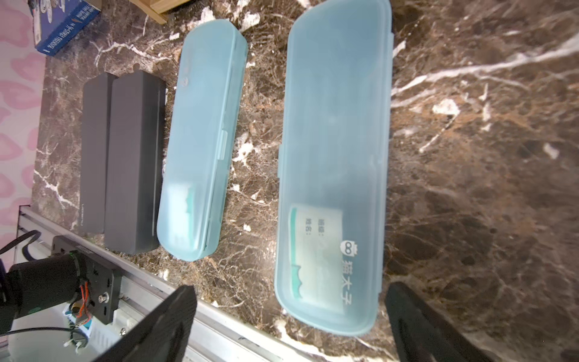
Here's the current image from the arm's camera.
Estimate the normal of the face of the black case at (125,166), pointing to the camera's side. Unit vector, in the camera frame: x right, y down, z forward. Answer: [-0.41, -0.04, -0.91]
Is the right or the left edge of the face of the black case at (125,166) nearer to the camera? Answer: right
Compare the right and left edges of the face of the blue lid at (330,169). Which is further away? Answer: left
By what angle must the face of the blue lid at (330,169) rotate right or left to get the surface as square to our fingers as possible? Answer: turn it 29° right
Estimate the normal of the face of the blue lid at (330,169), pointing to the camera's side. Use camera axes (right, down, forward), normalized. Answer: [-0.43, -0.05, -0.90]
